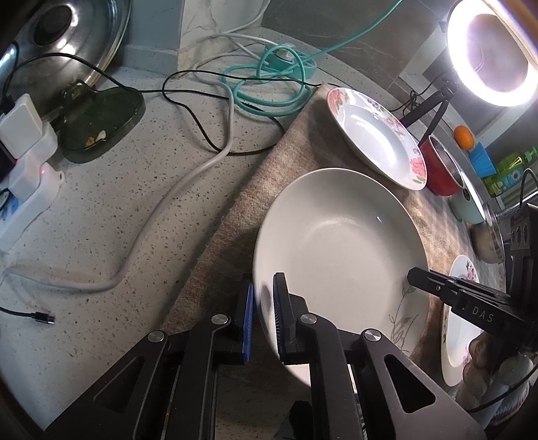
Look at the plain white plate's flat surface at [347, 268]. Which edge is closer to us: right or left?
The left edge.
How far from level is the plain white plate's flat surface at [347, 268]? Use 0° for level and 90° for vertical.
4°.
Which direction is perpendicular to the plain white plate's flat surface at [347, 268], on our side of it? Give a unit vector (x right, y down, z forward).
[0.27, -0.31, -0.91]
